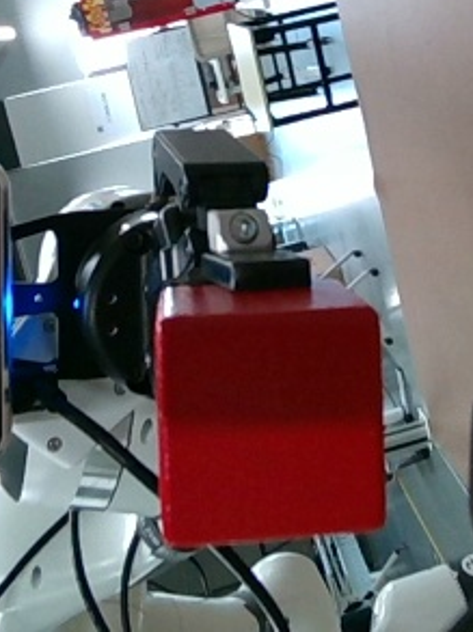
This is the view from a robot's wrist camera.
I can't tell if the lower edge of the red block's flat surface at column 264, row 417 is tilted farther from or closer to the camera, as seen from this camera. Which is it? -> farther from the camera
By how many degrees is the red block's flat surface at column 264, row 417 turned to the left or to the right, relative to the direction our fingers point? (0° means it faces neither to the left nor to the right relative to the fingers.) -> 5° to the right
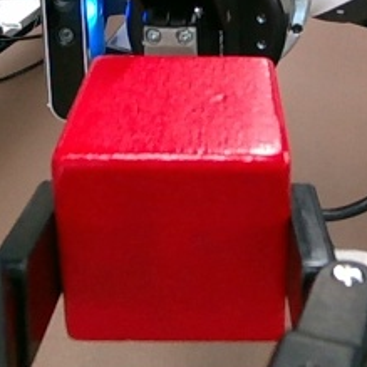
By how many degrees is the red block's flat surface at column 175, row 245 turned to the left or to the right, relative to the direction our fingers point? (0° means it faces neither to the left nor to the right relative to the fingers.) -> 0°
